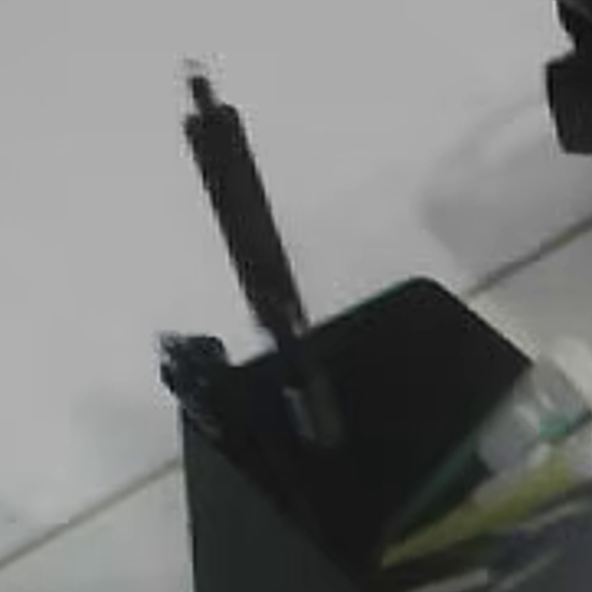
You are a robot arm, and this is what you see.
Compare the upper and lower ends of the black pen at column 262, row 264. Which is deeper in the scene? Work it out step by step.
Ends: lower column 329, row 449; upper column 191, row 67
Axis, upper to lower (right, down, forward): [0.26, 0.77, 0.59]
Result: the lower end
